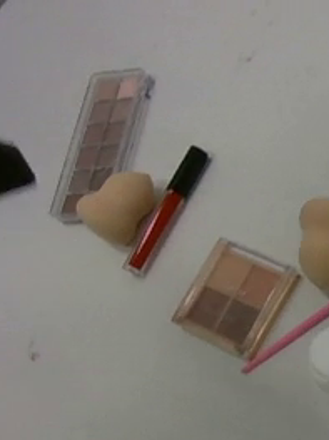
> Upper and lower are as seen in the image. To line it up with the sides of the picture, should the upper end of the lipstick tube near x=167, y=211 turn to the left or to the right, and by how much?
turn it left by 29 deg
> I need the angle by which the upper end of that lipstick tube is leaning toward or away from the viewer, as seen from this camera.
away by 7 deg
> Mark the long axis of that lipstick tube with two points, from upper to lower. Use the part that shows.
x=202, y=150 and x=133, y=273
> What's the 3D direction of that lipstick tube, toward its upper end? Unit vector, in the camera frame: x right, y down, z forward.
[0.48, -0.87, 0.11]
